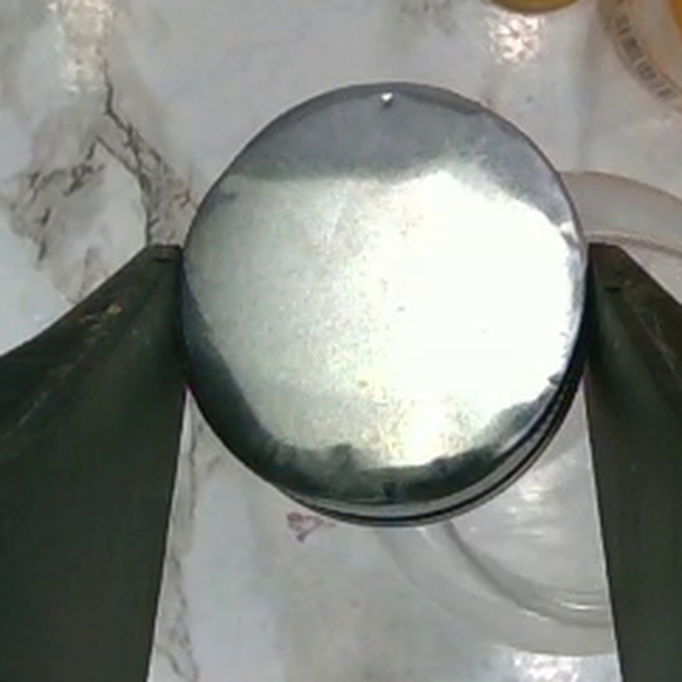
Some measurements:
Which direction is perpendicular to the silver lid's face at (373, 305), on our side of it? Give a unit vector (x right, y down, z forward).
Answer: (-0.14, -0.10, -0.99)
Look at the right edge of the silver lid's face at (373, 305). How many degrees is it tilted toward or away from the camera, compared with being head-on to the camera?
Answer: 6 degrees toward the camera
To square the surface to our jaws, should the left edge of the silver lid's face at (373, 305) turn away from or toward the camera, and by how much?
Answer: turn it 3 degrees toward the camera
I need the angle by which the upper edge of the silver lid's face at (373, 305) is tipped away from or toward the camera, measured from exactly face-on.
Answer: 8 degrees away from the camera
